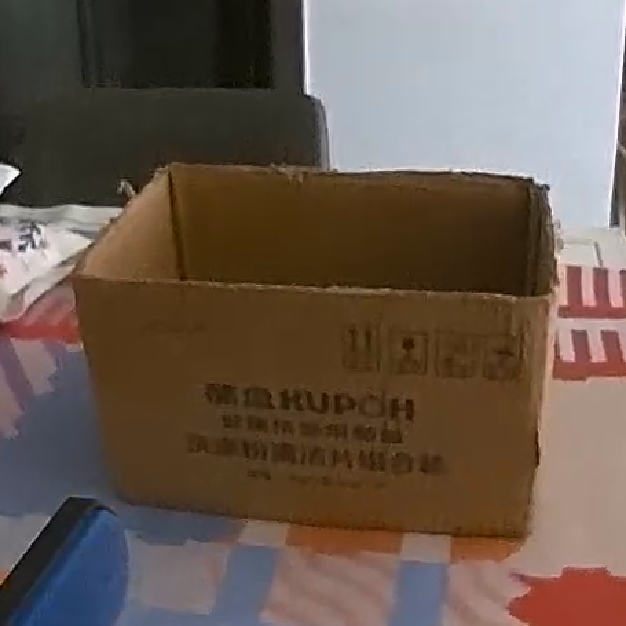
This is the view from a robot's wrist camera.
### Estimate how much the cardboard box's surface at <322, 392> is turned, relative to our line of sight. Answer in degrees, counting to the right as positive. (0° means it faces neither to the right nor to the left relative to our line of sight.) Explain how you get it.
Normal (right, down, forward): x=-0.21, y=0.52, z=-0.83
Result: -14

